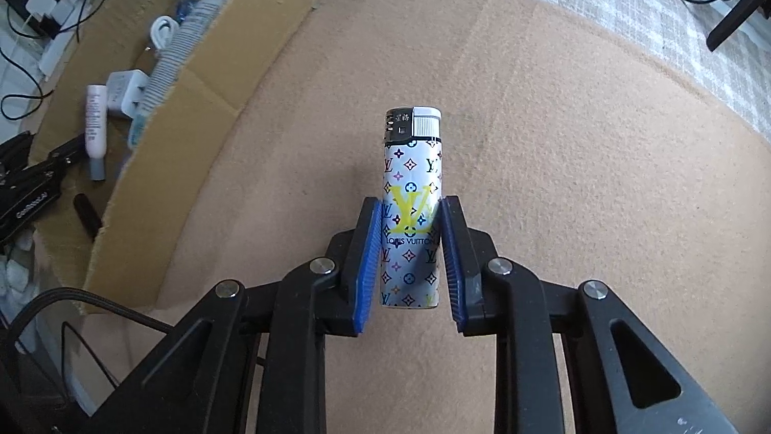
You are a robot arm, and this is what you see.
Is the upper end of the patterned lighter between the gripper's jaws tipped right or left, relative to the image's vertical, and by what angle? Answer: Right by 3°.
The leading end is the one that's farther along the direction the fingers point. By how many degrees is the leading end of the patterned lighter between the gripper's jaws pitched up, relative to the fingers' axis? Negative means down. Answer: 60
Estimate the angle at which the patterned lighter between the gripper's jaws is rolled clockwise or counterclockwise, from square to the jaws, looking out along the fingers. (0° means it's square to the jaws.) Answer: Clockwise by 4°.
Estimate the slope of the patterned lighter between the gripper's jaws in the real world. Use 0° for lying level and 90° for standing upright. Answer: 7°.
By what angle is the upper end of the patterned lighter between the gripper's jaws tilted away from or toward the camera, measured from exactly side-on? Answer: 0°.
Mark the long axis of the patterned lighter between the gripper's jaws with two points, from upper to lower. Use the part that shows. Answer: (x=417, y=106) and (x=405, y=307)
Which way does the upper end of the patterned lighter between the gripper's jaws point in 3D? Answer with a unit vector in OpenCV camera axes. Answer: (0.07, -1.00, -0.03)
